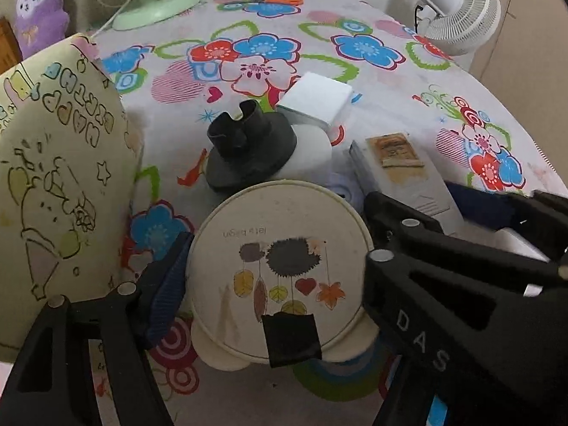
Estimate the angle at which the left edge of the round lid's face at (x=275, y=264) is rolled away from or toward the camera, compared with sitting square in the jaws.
Away by 12 degrees.

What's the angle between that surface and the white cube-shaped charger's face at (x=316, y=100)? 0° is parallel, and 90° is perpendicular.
11 degrees.

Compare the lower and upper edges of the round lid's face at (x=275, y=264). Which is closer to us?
Lower.

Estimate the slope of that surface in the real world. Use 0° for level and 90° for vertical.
10 degrees.

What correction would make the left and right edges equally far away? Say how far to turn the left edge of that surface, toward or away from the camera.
Turn it toward the camera by 11 degrees.

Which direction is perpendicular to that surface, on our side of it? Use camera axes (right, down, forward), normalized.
(-0.16, -0.44, -0.88)

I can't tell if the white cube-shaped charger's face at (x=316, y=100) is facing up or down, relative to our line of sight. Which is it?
Up.

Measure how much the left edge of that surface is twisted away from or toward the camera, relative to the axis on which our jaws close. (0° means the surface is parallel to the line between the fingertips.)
Away by 2 degrees.

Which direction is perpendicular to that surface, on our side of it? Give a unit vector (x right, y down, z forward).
(0.02, -0.43, -0.90)

